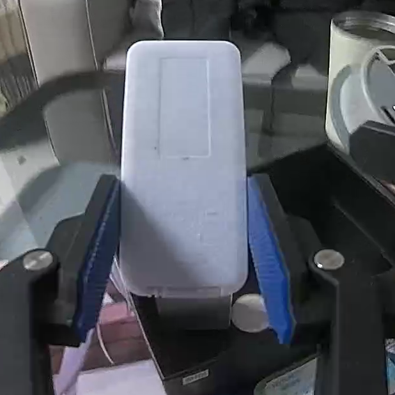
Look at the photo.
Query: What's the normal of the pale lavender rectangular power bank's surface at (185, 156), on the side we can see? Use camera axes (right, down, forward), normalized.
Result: x=0.13, y=-0.07, z=-0.99
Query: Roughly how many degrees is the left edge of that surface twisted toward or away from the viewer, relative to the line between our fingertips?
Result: 5 degrees toward
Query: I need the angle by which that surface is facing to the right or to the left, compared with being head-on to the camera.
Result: 6 degrees right
